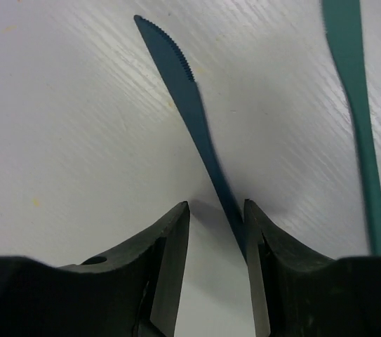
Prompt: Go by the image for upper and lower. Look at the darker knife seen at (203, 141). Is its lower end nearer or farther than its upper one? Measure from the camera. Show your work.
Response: Ends: lower (251, 258); upper (149, 9)
Axis, upper to lower (right, down, forward): x=0.39, y=0.89, z=0.26
Result: Farther.

